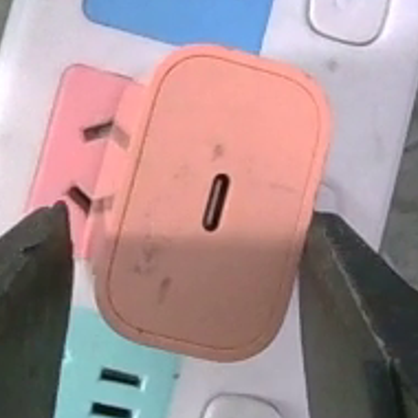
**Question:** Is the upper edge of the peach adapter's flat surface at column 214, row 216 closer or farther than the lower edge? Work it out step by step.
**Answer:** Normal (right, down, forward): x=0.07, y=0.15, z=-0.99
Result: Closer

